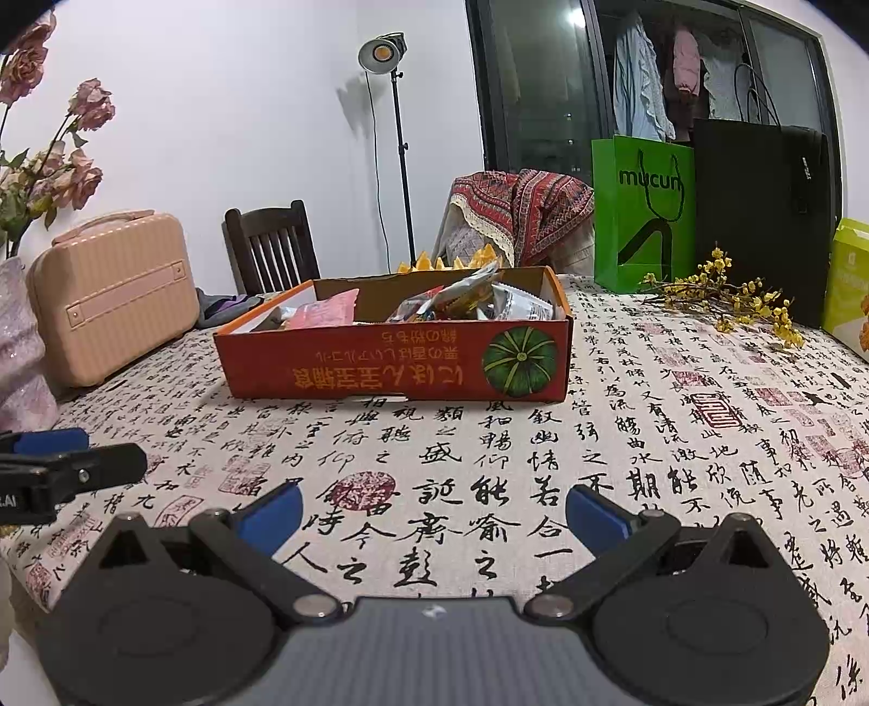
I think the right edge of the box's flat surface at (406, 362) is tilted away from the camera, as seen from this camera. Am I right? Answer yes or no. no
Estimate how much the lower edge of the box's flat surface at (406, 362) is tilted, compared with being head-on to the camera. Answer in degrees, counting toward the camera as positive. -27
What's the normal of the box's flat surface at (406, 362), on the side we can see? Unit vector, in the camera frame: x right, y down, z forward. x=-0.18, y=0.43, z=-0.89
